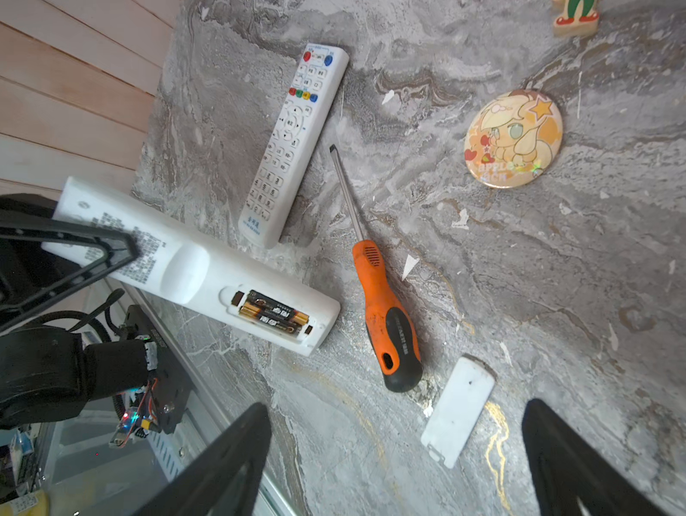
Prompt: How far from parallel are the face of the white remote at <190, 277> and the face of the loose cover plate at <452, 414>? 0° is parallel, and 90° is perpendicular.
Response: 49 deg.

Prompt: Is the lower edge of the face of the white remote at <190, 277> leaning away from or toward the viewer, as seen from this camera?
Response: Away.

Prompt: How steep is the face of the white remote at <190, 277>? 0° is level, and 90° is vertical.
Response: 49 deg.

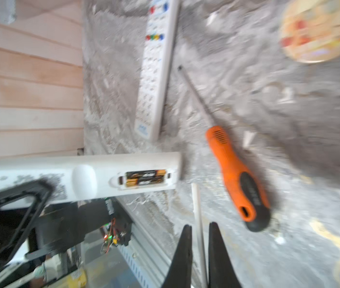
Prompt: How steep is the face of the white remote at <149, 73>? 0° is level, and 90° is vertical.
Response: 2 deg.

